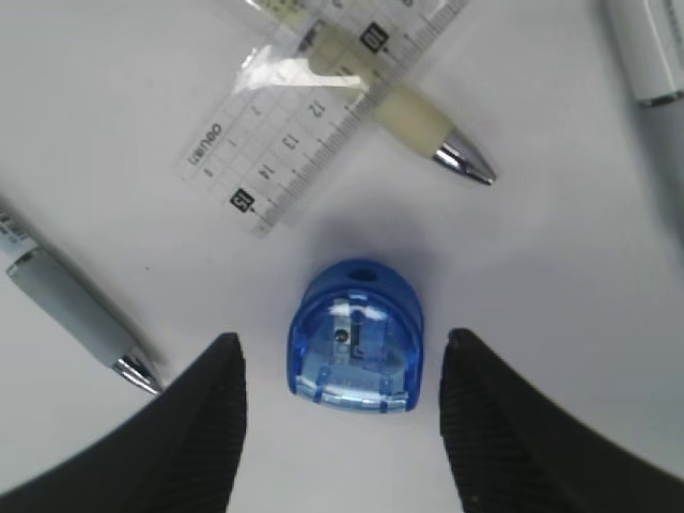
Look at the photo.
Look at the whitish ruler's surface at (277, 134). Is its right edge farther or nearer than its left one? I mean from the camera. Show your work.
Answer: Normal (right, down, forward): [-0.13, 0.36, -0.92]
Result: Nearer
